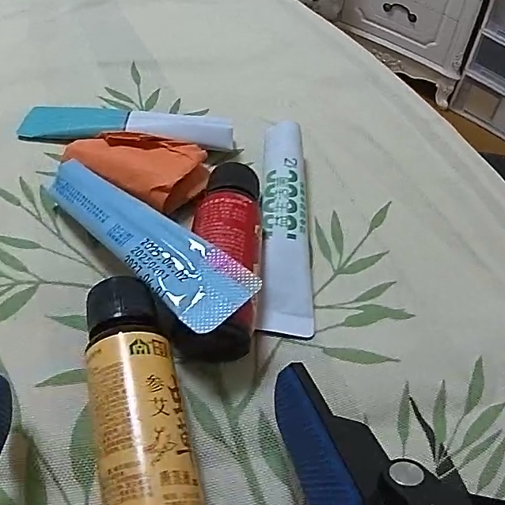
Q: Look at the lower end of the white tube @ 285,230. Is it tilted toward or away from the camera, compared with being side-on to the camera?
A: Toward
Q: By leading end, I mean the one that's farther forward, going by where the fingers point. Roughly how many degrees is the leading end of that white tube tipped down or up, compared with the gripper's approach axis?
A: Up by 46 degrees
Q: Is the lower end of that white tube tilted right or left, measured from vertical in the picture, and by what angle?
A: Right by 2 degrees
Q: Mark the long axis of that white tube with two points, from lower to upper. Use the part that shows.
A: 286,339 and 279,122
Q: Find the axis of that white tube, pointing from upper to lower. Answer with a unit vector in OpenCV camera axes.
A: [-0.02, 0.86, -0.51]
